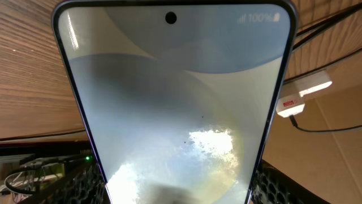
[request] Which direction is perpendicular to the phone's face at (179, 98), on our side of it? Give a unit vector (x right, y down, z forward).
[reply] (-0.03, 0.46, -0.89)
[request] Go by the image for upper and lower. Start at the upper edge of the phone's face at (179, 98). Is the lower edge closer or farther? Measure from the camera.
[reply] Farther
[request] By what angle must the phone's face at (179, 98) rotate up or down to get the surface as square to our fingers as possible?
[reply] Turn it up by 1°
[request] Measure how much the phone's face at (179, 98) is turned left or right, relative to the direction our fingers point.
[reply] Left by 1°
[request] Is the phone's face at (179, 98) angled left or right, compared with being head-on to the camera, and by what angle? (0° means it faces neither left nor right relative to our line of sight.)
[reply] Left by 3°
